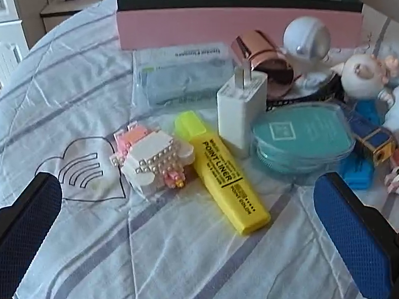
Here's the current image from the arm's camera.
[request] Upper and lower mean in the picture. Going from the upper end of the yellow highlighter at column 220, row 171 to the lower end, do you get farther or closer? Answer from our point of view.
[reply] closer
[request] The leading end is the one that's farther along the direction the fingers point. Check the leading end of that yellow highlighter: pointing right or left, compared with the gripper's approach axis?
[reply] left
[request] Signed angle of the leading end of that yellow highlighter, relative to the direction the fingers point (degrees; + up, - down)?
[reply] 23
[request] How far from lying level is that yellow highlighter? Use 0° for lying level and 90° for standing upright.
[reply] 1 degree
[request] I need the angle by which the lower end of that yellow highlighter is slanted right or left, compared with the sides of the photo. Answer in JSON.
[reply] {"direction": "right", "degrees": 31}
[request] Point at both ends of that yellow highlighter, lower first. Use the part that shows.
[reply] column 256, row 230 and column 185, row 111
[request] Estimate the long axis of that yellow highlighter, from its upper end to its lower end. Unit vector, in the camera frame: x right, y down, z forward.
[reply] x=0.40, y=0.71, z=-0.58
